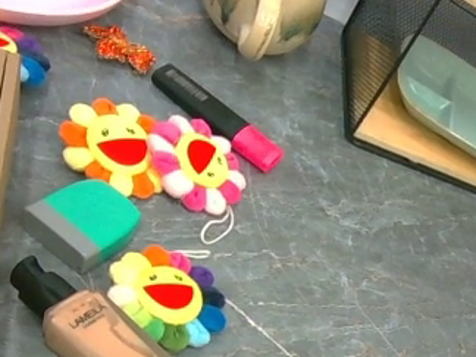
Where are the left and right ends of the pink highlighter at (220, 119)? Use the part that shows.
(155, 69) and (277, 164)
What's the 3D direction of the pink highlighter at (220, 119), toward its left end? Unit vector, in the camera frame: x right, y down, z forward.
x=-0.78, y=-0.58, z=0.24
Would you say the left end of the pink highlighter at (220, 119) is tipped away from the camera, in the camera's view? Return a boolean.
True
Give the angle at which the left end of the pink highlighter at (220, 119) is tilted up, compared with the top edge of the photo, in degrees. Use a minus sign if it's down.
38
